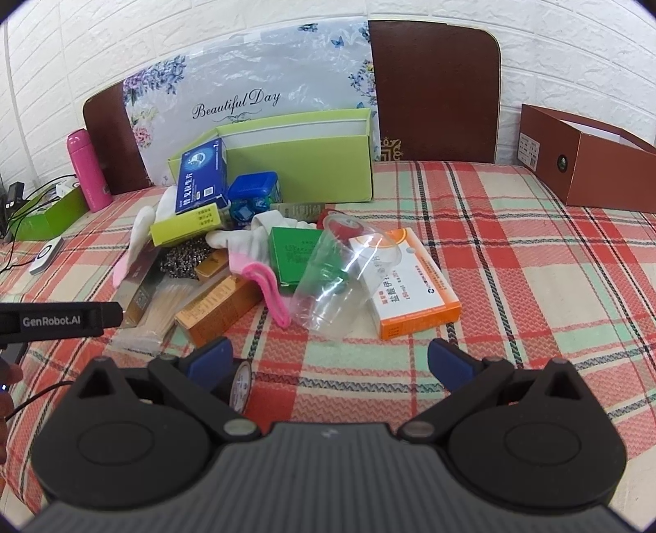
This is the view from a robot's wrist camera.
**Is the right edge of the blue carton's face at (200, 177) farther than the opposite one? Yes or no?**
No

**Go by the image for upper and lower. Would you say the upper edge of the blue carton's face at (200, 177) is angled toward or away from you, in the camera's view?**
Away

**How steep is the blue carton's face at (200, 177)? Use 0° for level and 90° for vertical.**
20°

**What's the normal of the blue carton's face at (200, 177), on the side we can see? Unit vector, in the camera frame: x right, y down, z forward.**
x=-0.16, y=-0.47, z=-0.87

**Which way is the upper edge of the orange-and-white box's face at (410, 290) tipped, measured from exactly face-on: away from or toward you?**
Away

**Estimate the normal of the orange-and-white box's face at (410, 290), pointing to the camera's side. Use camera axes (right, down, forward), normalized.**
x=-0.12, y=-0.76, z=-0.64

